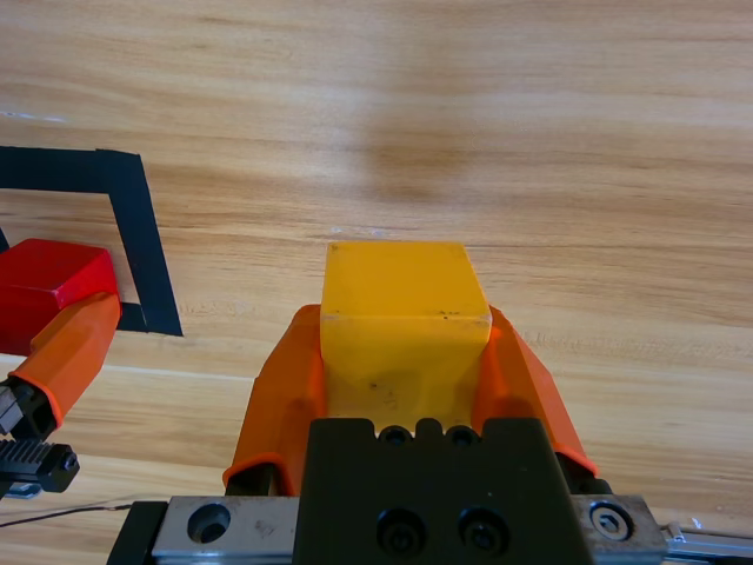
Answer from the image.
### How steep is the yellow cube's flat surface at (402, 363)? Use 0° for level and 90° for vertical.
6°

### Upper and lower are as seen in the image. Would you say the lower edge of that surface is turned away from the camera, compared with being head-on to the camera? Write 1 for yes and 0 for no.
1

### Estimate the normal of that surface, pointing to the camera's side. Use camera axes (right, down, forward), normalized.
[0.02, 0.52, -0.85]

